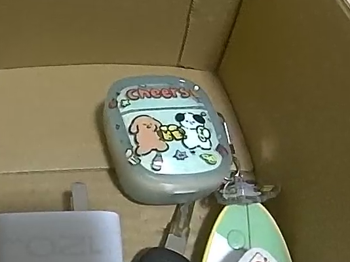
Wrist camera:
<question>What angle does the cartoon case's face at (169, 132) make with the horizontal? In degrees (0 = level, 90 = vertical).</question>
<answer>10°</answer>
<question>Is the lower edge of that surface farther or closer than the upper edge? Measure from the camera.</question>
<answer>closer</answer>
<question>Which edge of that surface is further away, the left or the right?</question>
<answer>the right edge</answer>
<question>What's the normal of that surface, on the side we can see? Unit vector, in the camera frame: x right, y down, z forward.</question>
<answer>[0.21, -0.48, -0.85]</answer>
